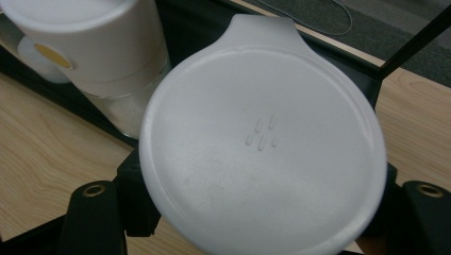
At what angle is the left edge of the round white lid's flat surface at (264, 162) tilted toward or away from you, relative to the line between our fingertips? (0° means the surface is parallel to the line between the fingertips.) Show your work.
Normal (right, down, forward): x=0.01, y=-0.37, z=-0.93
Line between the fingertips: x=1.00, y=0.01, z=0.01
Result: 0°.

